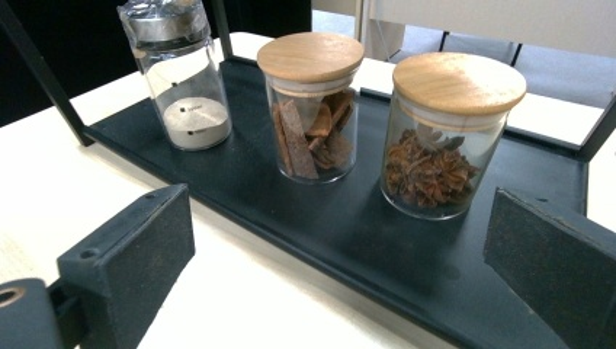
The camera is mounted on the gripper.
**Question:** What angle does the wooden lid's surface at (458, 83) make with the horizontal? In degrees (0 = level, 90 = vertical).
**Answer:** 1 degree.

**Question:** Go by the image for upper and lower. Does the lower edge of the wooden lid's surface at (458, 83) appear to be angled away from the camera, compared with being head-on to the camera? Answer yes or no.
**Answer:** No.

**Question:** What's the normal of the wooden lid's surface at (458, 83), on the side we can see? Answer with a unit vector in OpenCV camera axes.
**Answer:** (-0.04, -0.73, -0.69)

